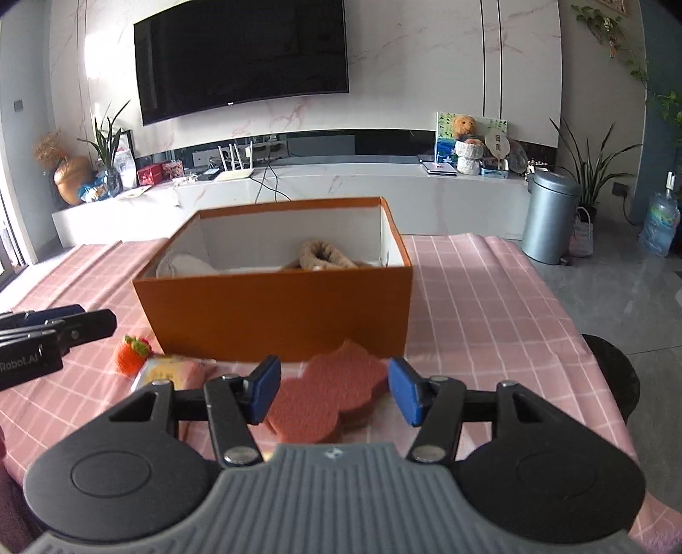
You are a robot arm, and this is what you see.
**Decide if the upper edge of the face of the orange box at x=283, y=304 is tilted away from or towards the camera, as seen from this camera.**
Towards.

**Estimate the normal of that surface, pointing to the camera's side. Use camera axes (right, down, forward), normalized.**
[0.02, 0.53, -0.85]

